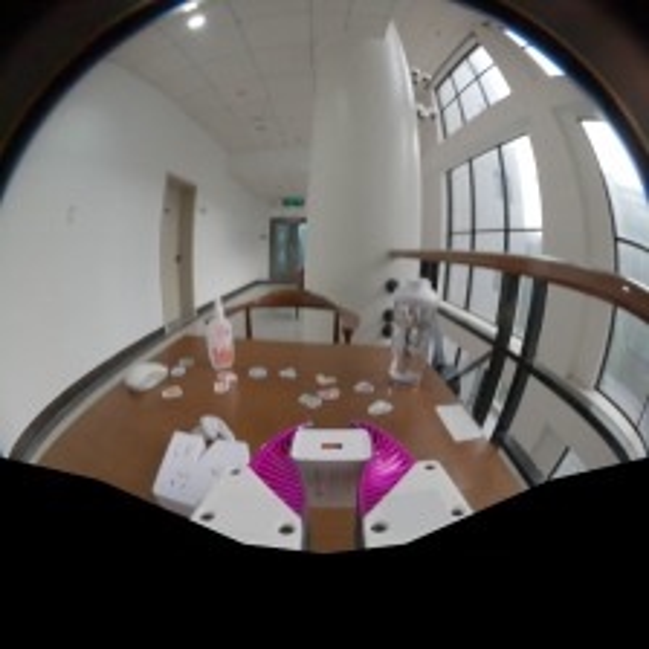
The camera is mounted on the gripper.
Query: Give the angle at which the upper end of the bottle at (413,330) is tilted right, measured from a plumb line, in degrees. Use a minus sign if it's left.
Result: -2
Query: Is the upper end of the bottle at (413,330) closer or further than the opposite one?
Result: closer
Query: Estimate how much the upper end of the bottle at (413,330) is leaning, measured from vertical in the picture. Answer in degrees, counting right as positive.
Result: 7
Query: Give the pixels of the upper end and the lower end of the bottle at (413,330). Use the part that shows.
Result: (417,278) and (405,382)
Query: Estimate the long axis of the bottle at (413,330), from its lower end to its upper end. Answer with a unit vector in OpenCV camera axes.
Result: [0.02, -0.96, -0.27]
